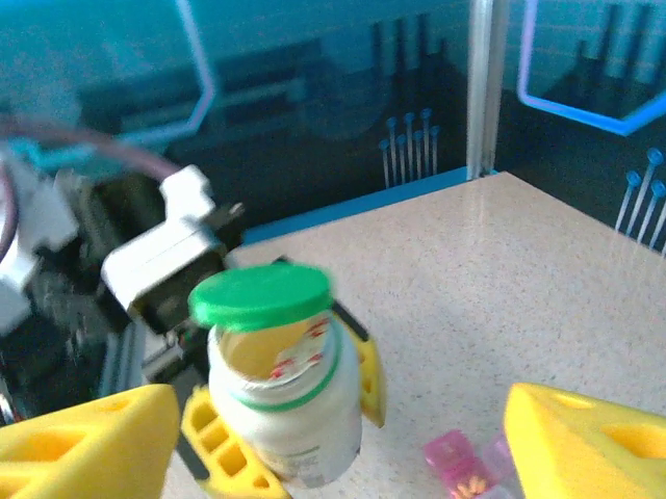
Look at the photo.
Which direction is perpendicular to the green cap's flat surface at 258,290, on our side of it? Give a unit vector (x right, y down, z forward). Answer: [-0.07, -0.95, -0.30]
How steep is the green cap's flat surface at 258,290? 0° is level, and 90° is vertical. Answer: 17 deg
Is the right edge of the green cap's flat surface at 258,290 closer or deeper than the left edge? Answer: Closer
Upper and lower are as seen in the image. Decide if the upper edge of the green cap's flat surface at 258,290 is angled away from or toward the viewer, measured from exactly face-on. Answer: Away
